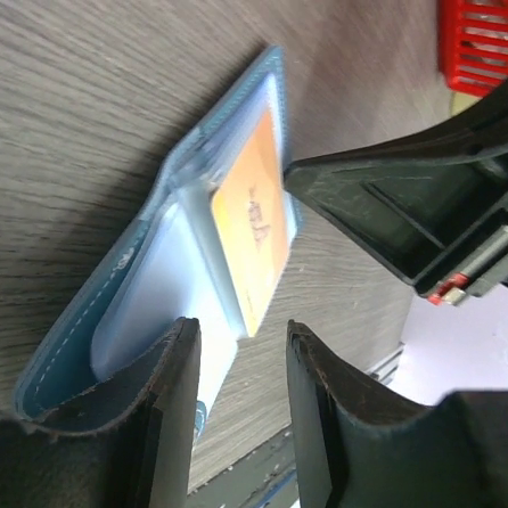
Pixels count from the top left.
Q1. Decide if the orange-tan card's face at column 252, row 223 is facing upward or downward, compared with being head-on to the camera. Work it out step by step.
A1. Normal (right, down, forward): [0.91, 0.16, -0.39]
Result: downward

